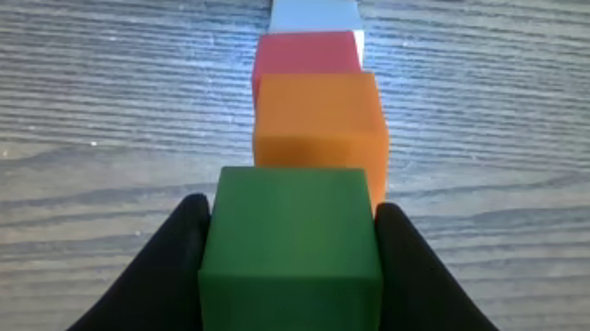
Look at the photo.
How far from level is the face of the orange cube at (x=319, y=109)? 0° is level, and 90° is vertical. 83 deg
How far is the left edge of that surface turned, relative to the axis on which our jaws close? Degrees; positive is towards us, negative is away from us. -3
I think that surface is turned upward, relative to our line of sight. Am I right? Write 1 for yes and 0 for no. 1
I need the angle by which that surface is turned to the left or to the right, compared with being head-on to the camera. 0 deg
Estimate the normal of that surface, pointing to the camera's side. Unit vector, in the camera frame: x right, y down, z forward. x=-0.02, y=-0.76, z=-0.66
